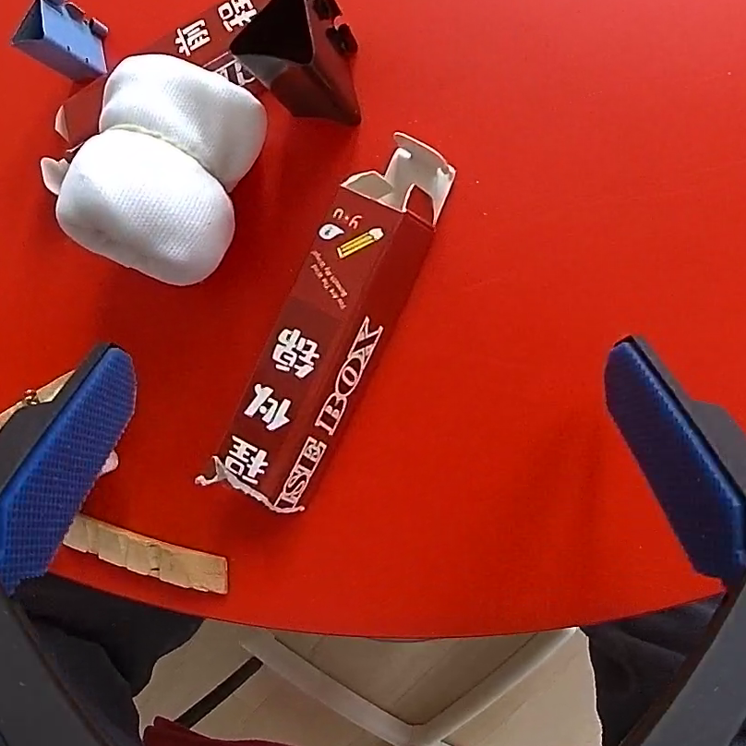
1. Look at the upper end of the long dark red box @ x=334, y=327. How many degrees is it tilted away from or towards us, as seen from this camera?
8° towards
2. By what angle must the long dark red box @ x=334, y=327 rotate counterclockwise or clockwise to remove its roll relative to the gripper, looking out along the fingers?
turn it 27° CCW
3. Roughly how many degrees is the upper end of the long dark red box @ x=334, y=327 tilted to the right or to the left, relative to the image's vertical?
26° right
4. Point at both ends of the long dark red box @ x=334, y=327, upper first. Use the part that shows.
x=421, y=142 and x=244, y=509
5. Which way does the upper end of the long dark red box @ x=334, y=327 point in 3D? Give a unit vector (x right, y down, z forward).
x=0.43, y=-0.89, z=-0.17
